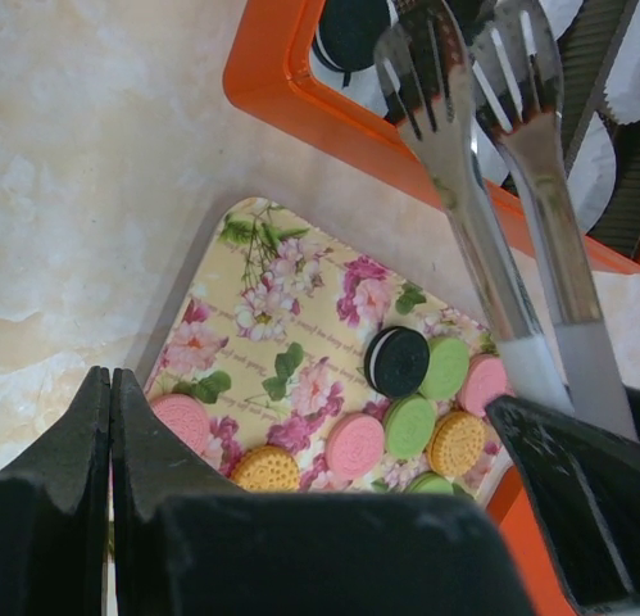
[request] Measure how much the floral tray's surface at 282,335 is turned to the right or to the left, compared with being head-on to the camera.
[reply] To the right by 38 degrees.
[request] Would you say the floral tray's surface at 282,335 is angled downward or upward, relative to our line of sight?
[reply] Downward.
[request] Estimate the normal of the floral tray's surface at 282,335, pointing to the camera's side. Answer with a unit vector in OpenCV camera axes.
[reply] x=0.65, y=0.18, z=-0.74
